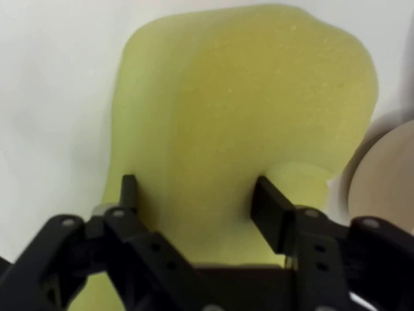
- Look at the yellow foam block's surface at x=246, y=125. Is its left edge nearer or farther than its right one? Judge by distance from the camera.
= nearer
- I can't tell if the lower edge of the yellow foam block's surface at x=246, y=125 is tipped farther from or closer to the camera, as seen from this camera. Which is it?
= farther
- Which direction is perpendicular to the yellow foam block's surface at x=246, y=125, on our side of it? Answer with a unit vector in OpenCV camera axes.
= x=0.46, y=0.33, z=-0.83
